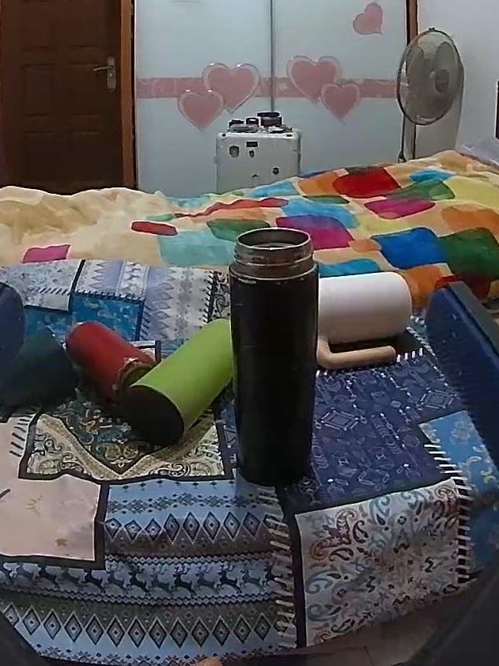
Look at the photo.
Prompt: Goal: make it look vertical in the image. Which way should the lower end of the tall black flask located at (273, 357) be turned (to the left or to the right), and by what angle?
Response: turn it 1° left

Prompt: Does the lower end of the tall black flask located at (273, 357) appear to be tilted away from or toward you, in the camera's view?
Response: away

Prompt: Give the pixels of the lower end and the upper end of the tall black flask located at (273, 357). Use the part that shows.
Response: (275, 484) and (269, 228)

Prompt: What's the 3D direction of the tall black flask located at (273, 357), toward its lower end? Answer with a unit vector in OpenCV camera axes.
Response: [0.04, 0.90, 0.44]

